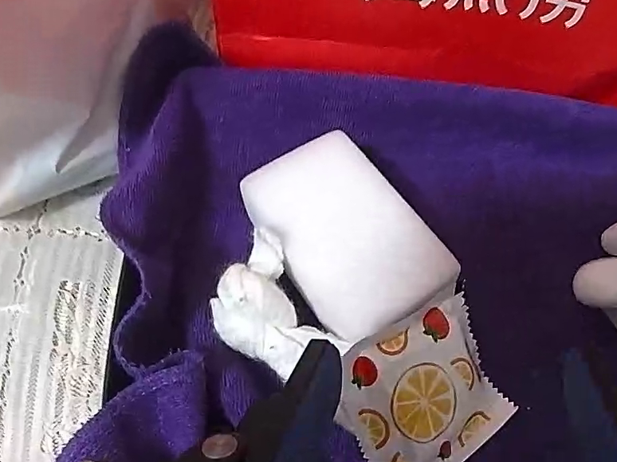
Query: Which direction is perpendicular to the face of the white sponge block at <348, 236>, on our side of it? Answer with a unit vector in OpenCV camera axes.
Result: x=-0.06, y=-0.46, z=-0.88
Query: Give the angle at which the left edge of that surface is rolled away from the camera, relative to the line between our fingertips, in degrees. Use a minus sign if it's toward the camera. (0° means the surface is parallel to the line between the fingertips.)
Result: -10
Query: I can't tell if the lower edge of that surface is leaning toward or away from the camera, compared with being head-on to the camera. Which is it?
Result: toward the camera
